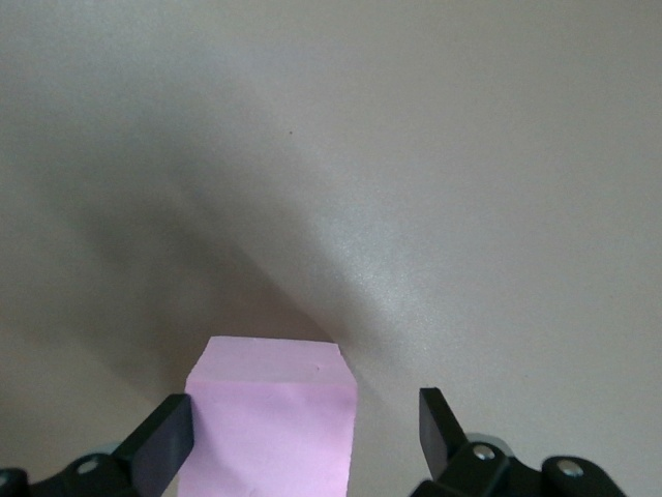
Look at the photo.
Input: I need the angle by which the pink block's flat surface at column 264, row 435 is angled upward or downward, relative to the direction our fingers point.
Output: upward by 2°
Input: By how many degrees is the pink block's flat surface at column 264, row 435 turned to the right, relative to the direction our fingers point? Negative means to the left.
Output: 6
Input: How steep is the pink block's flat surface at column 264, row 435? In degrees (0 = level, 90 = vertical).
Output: 1°
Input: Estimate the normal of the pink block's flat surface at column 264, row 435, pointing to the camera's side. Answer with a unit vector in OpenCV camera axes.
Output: [0.11, 0.07, -0.99]
